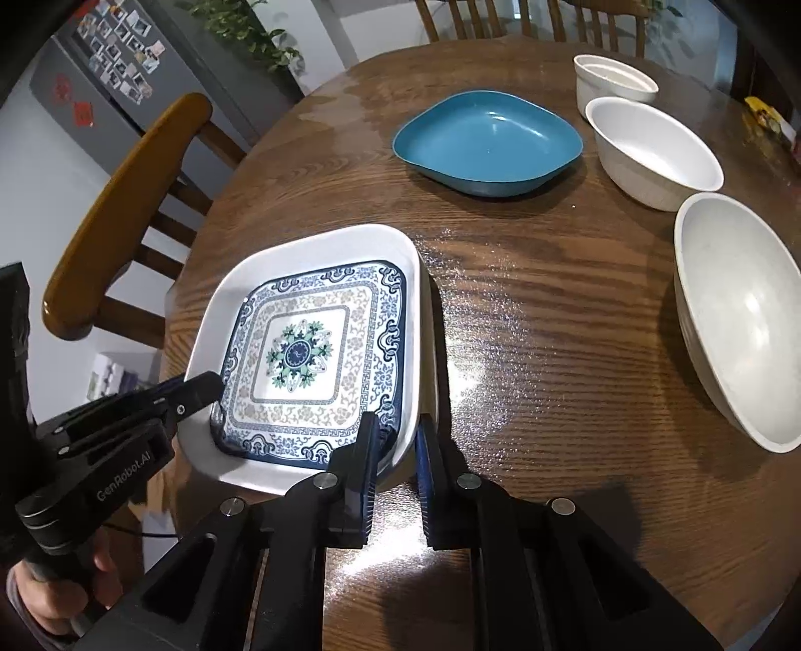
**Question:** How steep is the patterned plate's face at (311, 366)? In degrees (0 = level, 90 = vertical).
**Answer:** 2 degrees

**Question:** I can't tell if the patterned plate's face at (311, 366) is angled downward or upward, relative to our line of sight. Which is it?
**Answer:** up

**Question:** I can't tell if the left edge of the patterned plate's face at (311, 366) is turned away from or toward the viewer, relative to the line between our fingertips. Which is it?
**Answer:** away

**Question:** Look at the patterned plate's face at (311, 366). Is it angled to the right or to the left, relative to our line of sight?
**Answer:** left

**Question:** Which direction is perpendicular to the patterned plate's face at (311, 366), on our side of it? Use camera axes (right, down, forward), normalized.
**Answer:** (-0.28, -0.43, -0.86)

